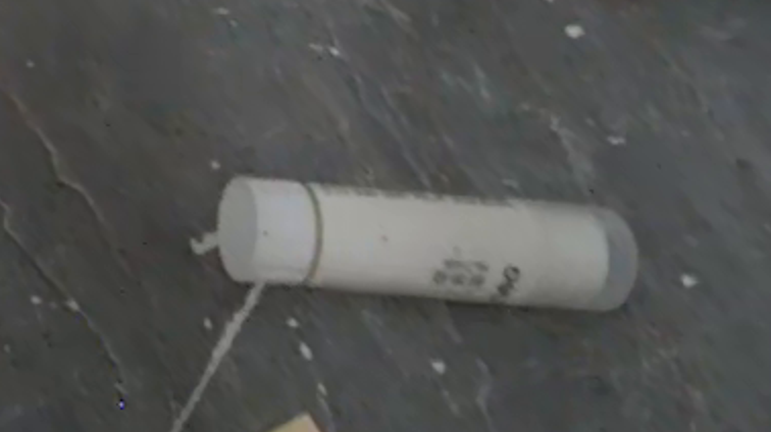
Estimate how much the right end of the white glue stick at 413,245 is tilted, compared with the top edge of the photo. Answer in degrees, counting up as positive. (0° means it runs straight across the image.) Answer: -5
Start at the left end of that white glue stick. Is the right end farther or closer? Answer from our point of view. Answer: farther
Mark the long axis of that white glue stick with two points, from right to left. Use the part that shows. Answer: 637,265 and 217,228
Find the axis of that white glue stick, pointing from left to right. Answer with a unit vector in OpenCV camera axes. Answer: (0.88, 0.05, 0.46)
